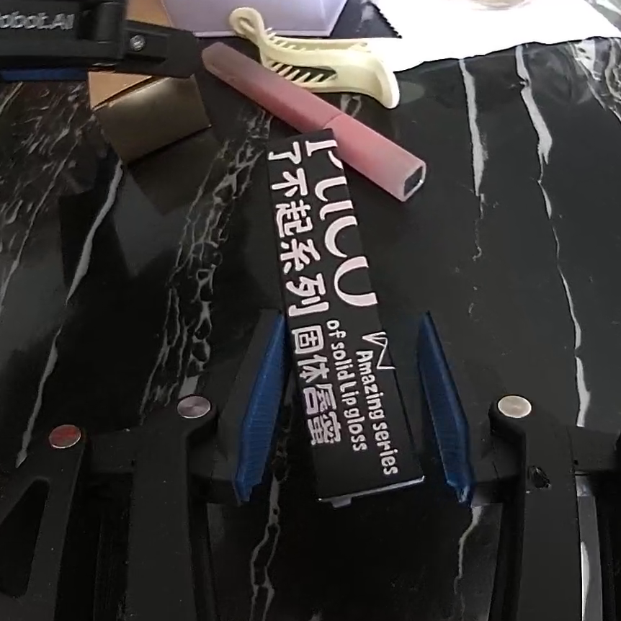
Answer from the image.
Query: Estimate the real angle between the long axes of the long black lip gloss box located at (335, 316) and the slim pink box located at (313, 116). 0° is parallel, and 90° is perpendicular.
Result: 34 degrees
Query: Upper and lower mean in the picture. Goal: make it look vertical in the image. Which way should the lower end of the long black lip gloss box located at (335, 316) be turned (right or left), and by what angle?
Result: turn it 12 degrees left
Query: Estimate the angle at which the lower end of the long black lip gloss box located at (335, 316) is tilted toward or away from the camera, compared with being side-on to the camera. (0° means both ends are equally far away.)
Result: 28 degrees toward
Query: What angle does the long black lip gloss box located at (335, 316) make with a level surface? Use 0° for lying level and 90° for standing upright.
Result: 1 degree
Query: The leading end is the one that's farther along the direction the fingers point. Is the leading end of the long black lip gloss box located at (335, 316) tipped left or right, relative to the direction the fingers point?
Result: left
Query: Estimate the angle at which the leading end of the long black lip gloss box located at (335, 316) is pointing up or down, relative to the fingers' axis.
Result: 37 degrees up
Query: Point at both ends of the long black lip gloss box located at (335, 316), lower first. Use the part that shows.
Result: (375, 498) and (300, 132)
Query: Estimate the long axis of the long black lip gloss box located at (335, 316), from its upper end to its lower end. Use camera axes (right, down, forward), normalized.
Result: (0.15, 0.90, -0.42)
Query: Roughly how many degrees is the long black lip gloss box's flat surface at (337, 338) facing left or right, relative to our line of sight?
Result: 8 degrees left
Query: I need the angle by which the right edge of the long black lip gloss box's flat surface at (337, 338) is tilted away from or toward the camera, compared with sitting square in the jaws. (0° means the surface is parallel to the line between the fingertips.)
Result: 5 degrees toward
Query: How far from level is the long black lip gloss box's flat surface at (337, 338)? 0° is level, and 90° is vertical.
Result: 1 degree
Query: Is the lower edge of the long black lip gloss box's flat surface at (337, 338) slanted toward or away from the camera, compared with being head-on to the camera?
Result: toward
